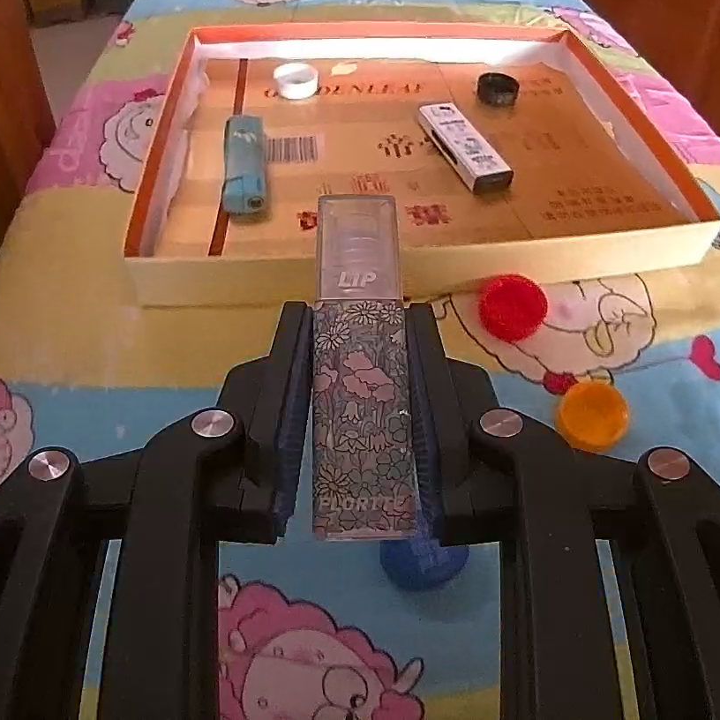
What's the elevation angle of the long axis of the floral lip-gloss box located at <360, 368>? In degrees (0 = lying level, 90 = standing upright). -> 10 degrees
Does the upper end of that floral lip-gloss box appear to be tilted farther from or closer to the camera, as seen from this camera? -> farther from the camera
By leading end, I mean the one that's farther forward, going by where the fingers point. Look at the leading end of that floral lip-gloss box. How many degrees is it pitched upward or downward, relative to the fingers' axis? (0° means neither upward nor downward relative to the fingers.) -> upward by 35 degrees
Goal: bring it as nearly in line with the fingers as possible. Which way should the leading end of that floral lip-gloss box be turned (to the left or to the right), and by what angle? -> 0 degrees
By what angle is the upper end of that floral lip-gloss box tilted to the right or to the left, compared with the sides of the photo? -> 0 degrees
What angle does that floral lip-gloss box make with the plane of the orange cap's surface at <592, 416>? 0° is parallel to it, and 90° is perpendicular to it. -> 2 degrees
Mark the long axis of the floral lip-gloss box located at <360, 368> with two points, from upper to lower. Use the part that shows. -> <360, 195> and <361, 538>
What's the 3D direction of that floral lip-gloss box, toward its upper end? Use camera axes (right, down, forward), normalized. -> x=0.00, y=-0.94, z=0.35
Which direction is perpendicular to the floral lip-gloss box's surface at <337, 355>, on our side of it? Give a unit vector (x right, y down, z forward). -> x=0.02, y=-0.37, z=-0.93
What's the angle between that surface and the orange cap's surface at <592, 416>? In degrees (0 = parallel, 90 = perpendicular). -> 2 degrees
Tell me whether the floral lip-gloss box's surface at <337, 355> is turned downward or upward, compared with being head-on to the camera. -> upward
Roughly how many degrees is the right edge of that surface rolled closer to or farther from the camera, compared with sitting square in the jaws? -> farther from the camera by 1 degree
